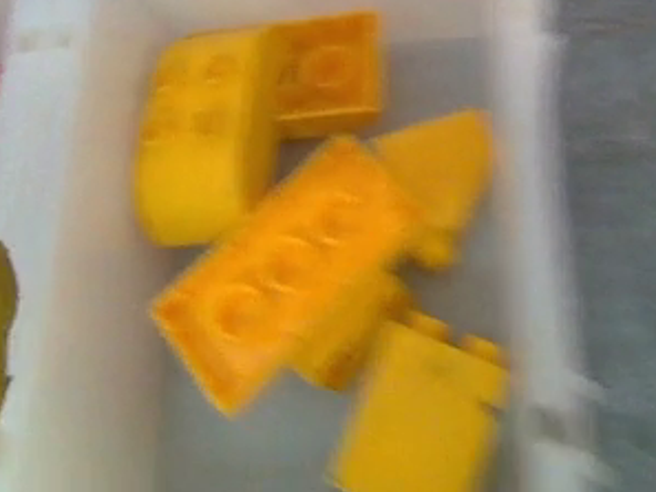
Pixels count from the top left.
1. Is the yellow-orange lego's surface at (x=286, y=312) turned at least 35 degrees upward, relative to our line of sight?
no
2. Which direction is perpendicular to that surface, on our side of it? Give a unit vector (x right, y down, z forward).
(-0.11, -0.32, -0.94)
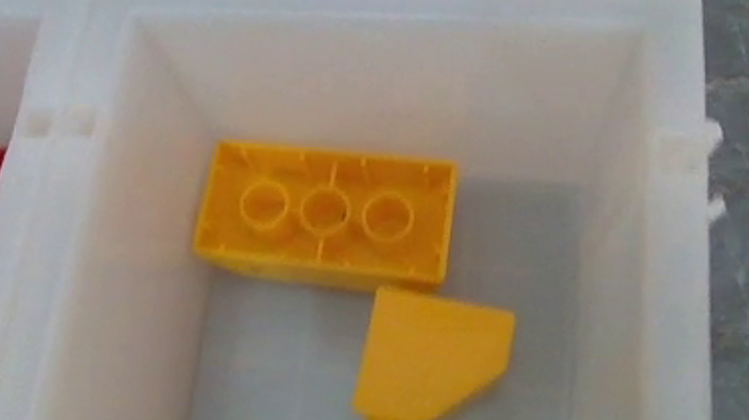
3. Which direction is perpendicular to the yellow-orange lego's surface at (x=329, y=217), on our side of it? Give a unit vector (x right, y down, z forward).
(-0.07, -0.29, -0.95)
